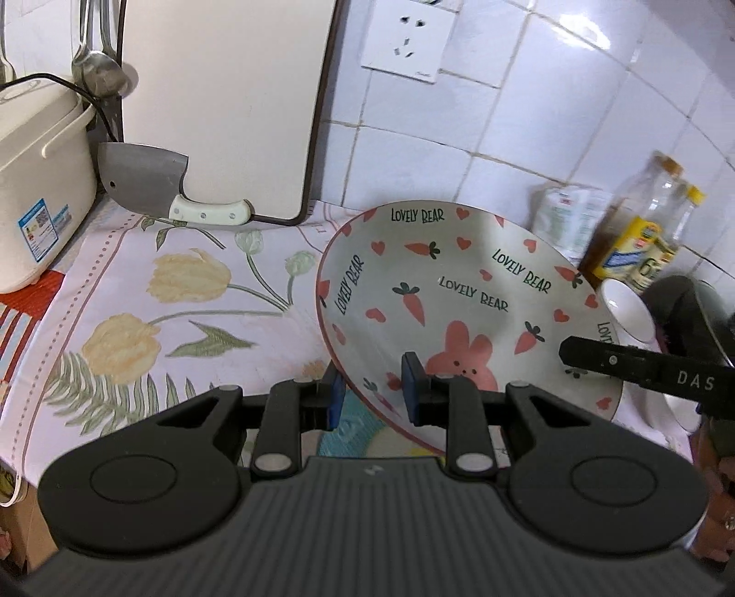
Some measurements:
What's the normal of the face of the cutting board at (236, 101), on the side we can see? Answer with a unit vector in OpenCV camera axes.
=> [-0.04, 0.68, -0.73]
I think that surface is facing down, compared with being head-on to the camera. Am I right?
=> Yes.
